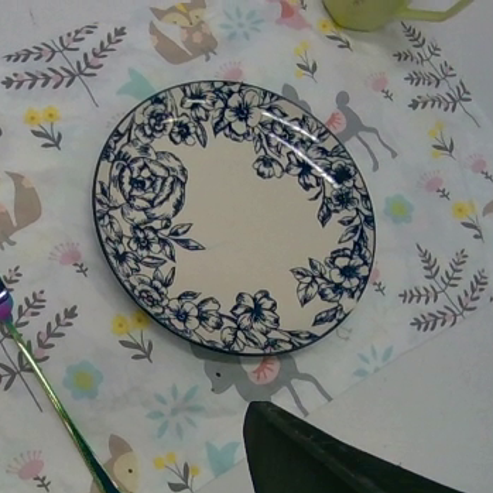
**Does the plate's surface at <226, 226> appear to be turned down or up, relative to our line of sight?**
Up

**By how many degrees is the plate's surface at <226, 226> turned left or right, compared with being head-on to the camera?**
23 deg right

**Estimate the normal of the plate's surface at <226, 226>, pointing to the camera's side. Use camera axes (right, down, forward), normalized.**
x=0.40, y=-0.36, z=-0.84

